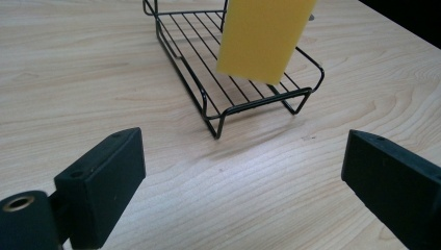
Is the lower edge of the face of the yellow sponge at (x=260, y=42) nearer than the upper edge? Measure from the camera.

No.

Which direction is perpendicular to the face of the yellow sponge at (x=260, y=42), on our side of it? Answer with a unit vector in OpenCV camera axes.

(-0.15, 0.72, -0.68)

